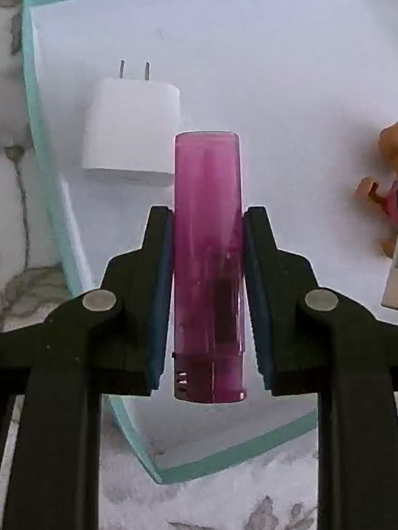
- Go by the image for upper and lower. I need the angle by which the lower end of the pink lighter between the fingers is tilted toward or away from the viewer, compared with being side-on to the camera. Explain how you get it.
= Ends: lower [208, 404]; upper [205, 131]
Axis, upper to lower (right, down, forward): [0.01, 1.00, 0.03]
Result: away by 2 degrees
